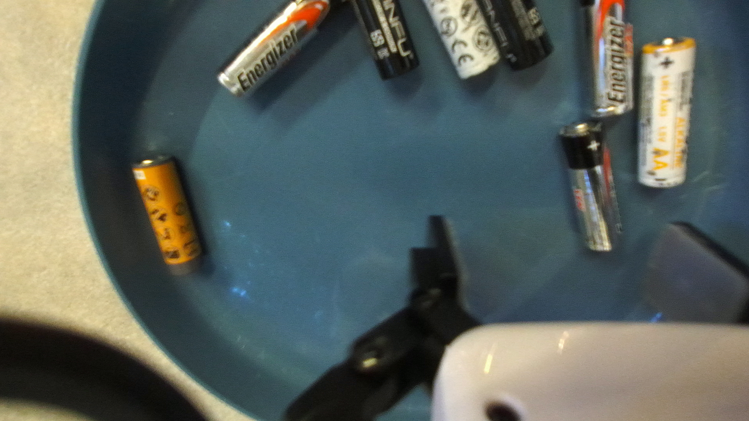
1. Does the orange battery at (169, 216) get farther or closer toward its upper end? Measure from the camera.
Closer.
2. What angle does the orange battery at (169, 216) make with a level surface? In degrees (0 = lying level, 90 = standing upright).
1 deg.
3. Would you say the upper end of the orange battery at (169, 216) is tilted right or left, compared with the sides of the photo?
Left.
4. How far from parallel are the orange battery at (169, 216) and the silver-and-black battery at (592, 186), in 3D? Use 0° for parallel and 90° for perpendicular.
16 deg.
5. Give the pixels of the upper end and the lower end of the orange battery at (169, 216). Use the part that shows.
(150, 158) and (188, 272)
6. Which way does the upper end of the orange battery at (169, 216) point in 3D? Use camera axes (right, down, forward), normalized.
[-0.10, -0.90, -0.42]
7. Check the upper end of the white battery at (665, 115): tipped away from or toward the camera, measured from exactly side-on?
Toward the camera.
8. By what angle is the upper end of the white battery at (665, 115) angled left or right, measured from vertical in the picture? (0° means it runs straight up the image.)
2 deg right.
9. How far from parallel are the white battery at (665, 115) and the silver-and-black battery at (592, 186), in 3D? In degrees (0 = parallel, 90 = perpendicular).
8 deg.
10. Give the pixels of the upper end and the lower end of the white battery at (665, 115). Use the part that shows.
(668, 38) and (662, 187)
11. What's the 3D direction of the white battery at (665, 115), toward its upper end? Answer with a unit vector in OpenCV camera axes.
[-0.23, -0.89, -0.40]
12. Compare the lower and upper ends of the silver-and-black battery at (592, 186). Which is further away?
The lower end.
